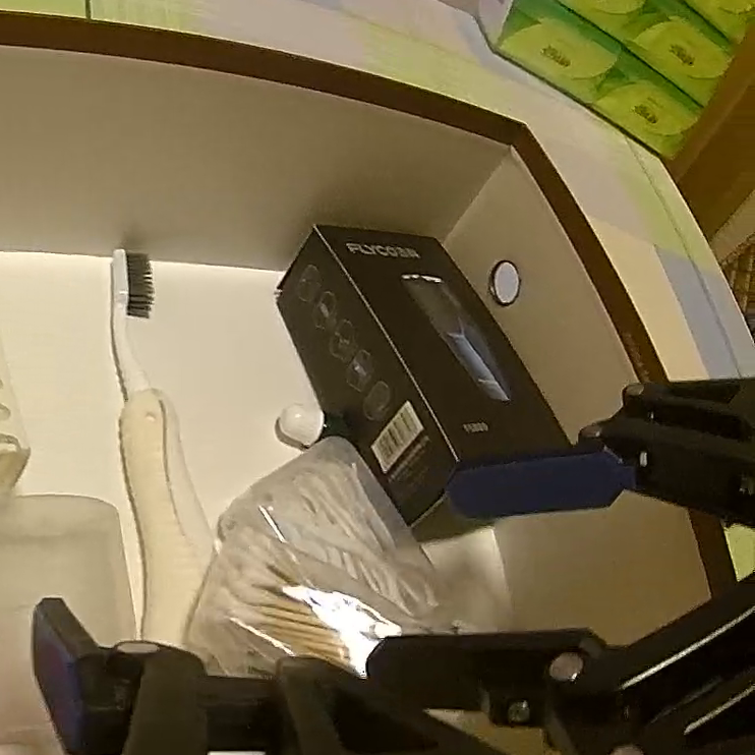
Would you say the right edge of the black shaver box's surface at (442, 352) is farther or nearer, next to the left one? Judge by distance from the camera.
farther
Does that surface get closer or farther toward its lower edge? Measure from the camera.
closer
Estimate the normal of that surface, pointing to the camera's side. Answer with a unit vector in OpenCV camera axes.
(0.48, -0.64, -0.60)
